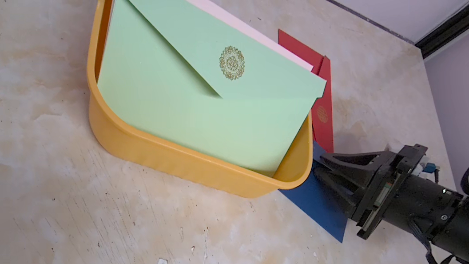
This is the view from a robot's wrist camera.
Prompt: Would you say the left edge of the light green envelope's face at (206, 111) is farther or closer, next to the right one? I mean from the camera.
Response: closer

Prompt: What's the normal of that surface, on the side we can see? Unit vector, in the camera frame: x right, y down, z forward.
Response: [0.37, 0.30, -0.88]

